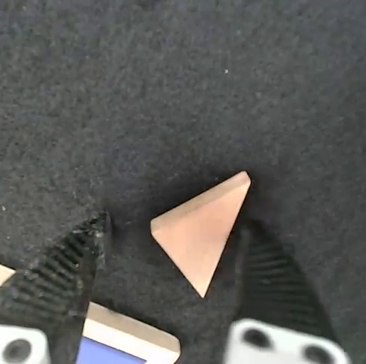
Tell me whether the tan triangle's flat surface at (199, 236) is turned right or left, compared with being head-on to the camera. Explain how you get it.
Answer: Normal (right, down, forward): (0.12, 0.41, -0.90)
Result: Right.
